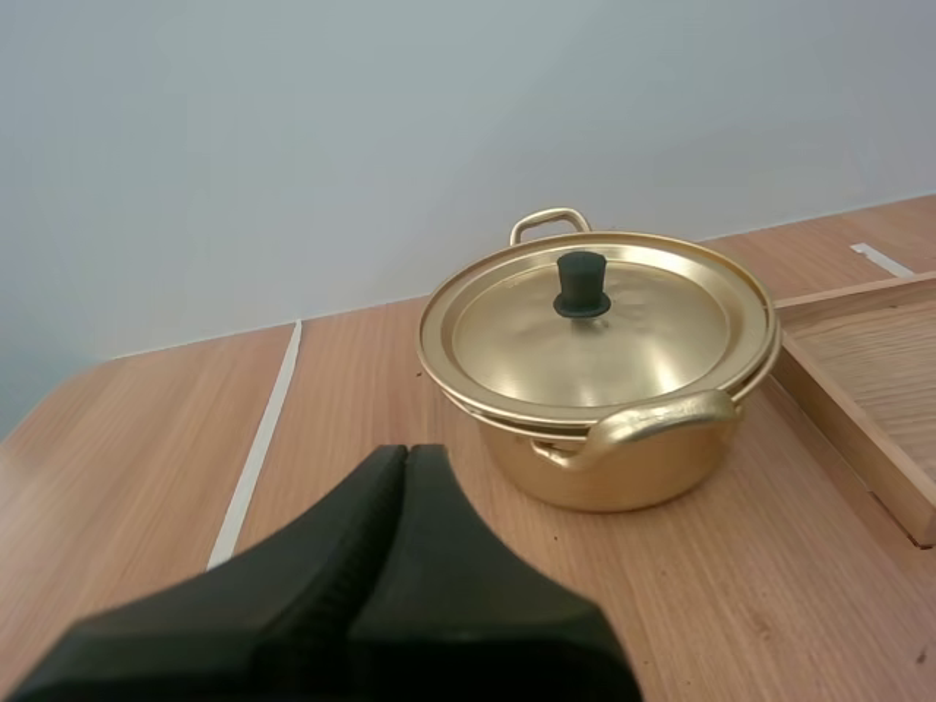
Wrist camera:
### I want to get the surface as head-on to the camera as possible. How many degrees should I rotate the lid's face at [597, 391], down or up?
Turn it 50° down

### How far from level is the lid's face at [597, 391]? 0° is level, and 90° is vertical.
1°

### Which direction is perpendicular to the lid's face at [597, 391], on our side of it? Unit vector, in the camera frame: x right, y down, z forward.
[-0.19, -0.81, -0.55]

